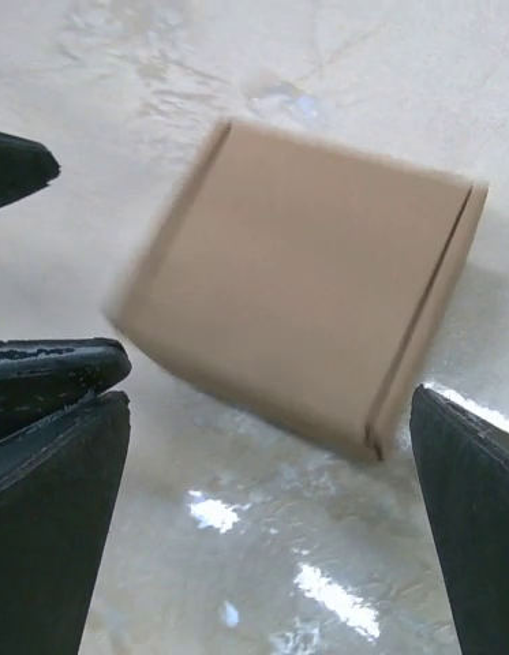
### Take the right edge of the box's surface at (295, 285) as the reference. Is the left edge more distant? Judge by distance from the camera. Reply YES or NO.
YES

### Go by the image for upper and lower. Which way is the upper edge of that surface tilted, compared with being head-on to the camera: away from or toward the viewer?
away from the viewer

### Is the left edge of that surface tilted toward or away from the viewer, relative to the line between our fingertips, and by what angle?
away from the viewer by 14°

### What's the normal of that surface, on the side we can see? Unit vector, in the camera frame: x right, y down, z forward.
[-0.27, -0.26, -0.93]

